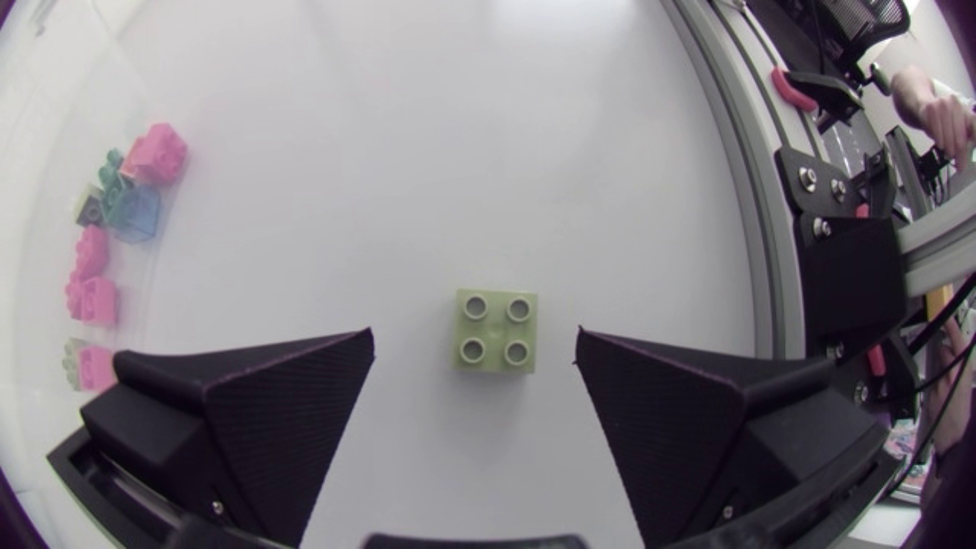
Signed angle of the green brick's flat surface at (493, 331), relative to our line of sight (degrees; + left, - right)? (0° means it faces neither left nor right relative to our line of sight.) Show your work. Normal (right, down, forward): x=0.05, y=-0.19, z=-0.98
Result: -4
